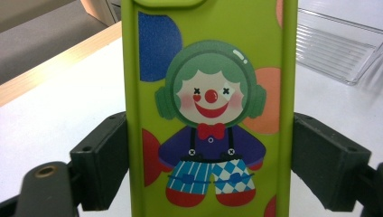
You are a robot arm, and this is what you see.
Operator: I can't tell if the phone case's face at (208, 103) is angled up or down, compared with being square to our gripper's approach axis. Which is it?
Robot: up
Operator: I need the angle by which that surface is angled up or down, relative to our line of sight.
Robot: 5 degrees down
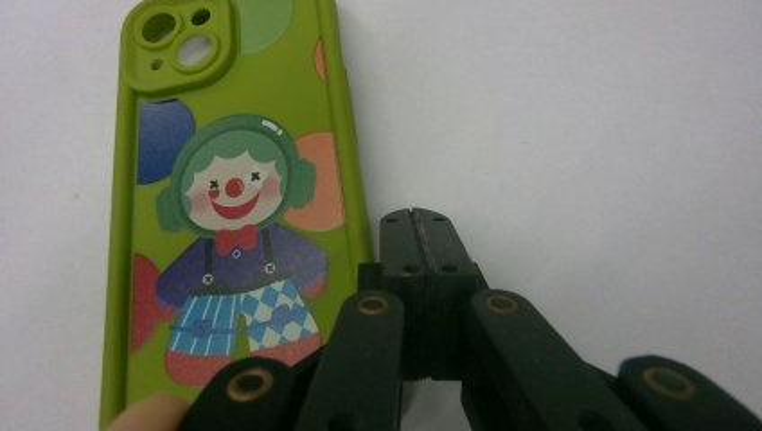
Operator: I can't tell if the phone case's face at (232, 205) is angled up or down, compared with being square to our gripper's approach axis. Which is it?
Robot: up
